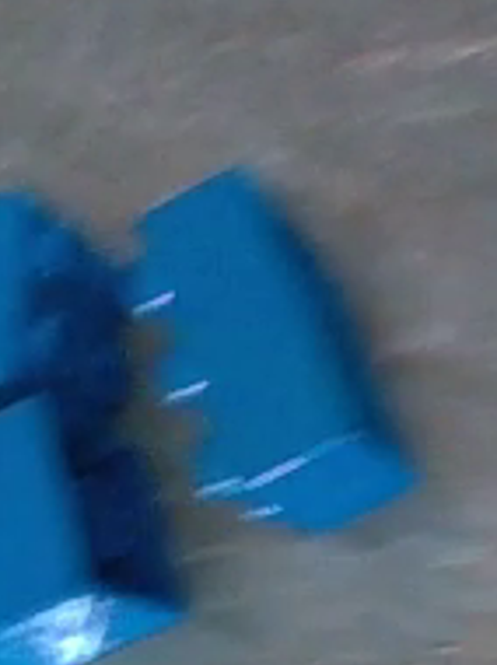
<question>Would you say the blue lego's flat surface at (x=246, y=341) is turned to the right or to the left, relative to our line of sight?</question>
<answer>Left.</answer>
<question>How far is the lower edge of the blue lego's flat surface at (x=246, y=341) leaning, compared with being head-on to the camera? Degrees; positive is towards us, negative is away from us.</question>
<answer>20</answer>
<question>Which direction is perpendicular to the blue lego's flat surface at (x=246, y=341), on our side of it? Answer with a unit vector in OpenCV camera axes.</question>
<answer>(-0.43, -0.31, -0.85)</answer>
